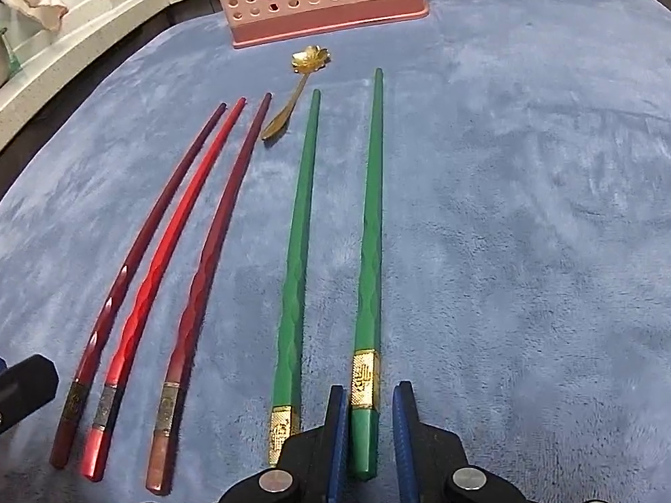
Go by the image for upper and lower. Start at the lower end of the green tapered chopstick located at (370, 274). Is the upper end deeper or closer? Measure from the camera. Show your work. Ends: upper (379, 69); lower (362, 479)
Axis, lower to upper (right, down, forward): (0.08, -0.75, 0.65)
Result: deeper
